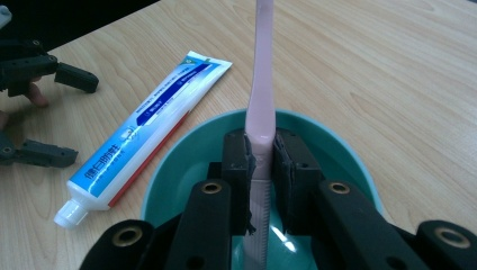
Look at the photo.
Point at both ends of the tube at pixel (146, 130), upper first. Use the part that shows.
(218, 50) and (61, 226)
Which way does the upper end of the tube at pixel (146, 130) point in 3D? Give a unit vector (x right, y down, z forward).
x=0.45, y=-0.73, z=0.51
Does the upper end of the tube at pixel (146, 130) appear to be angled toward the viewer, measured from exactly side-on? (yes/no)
no
